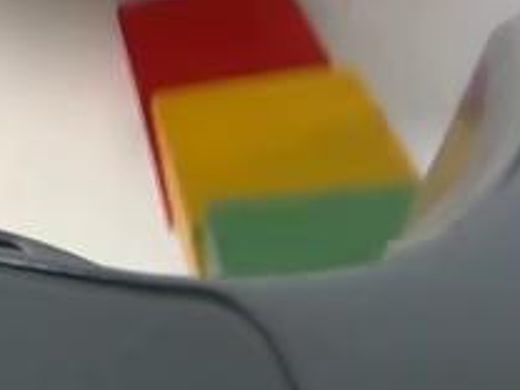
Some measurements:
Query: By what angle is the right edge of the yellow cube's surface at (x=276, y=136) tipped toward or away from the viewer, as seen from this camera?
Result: Toward the viewer by 4 degrees
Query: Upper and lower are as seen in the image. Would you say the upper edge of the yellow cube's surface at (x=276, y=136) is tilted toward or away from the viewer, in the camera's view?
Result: Away from the viewer
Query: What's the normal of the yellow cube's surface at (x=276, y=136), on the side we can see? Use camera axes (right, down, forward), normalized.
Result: [-0.05, -0.69, -0.72]
